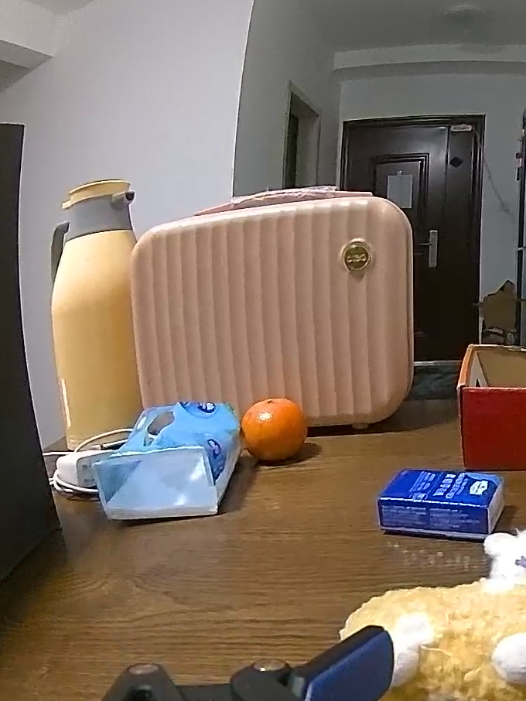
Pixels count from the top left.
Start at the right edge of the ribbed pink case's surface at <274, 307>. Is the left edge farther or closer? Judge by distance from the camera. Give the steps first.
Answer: Normal (right, down, forward): (-0.29, 0.15, -0.95)
Result: Farther.
